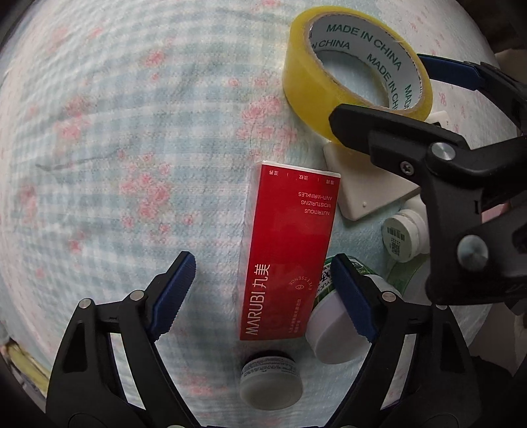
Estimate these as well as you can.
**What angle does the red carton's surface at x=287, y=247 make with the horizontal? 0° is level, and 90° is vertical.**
2 degrees.

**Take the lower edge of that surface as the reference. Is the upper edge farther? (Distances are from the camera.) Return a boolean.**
False

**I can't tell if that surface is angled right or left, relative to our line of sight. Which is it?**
Right.

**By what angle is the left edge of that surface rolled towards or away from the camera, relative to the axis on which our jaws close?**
8 degrees towards.

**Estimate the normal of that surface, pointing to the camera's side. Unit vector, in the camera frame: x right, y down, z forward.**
(0.15, 0.21, -0.97)

